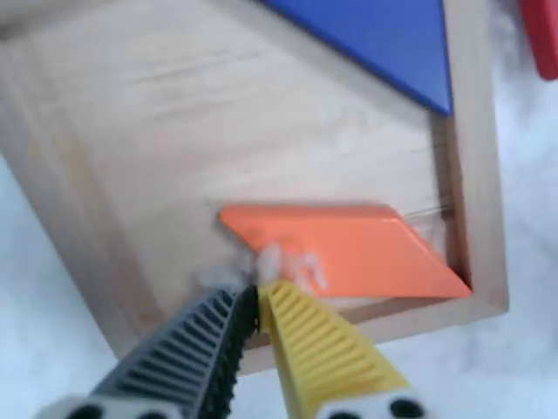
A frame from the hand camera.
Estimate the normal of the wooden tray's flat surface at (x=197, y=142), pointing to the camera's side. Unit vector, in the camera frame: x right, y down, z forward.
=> [0.00, 0.35, -0.94]
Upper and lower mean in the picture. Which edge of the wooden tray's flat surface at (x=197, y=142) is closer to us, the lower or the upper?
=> the upper edge
